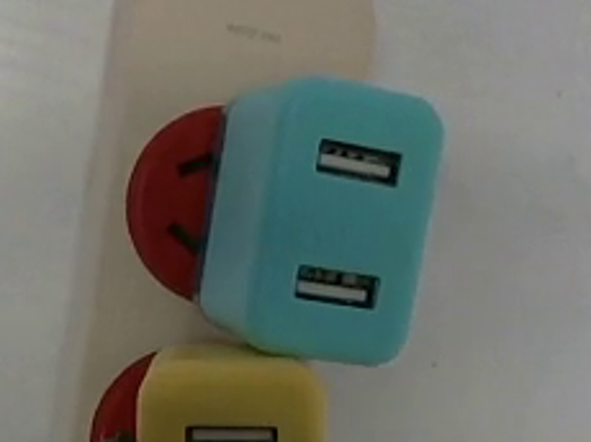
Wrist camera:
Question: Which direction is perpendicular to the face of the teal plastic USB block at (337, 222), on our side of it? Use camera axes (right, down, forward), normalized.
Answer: [0.20, 0.04, -0.98]

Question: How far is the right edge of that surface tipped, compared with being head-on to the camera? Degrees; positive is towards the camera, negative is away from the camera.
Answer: -14

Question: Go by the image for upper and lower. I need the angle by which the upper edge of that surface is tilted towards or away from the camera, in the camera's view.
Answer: towards the camera by 3 degrees

